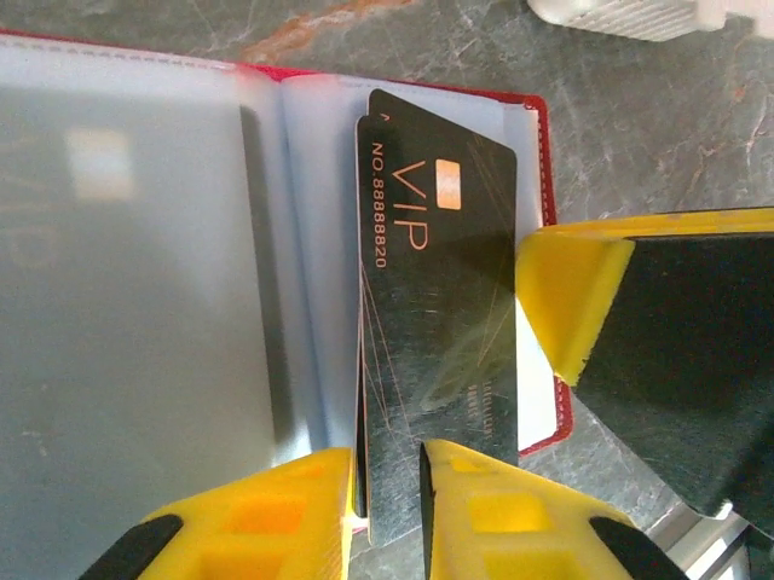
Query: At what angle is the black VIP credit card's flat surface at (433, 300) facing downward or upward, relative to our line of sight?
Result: 3 degrees downward
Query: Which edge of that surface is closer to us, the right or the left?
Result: the left edge
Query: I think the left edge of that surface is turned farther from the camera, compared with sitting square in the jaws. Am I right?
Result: no
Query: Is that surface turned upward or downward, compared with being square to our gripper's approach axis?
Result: upward
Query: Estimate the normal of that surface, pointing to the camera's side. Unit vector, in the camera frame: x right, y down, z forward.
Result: [0.61, 0.02, -0.80]
